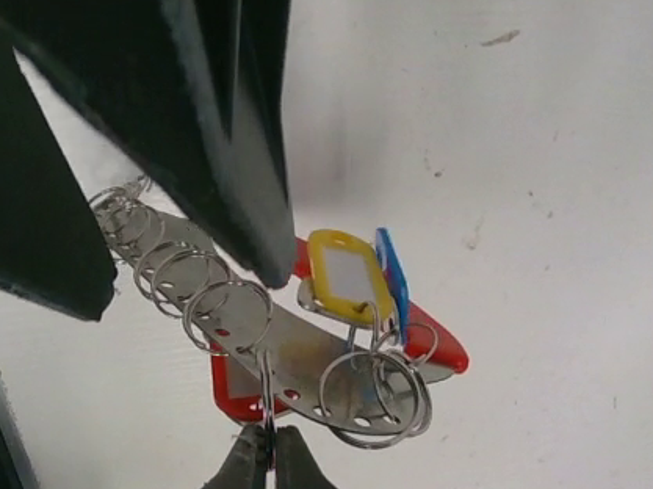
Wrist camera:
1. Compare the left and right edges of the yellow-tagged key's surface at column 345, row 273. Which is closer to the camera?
Left.
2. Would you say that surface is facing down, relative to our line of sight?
No.
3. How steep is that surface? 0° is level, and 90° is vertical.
83°.
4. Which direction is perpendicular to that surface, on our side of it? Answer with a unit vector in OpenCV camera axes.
[0.29, -0.83, -0.47]
